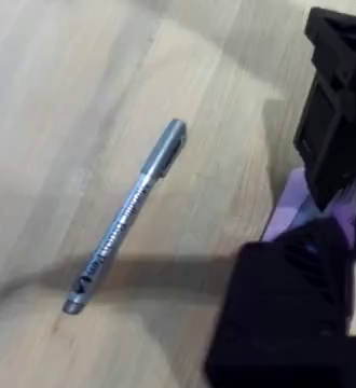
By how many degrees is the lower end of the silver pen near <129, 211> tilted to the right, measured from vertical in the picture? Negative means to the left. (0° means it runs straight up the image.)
-30
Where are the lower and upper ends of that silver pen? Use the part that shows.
<69, 314> and <182, 121>
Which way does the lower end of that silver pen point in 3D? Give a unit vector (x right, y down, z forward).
(-0.45, 0.89, -0.08)
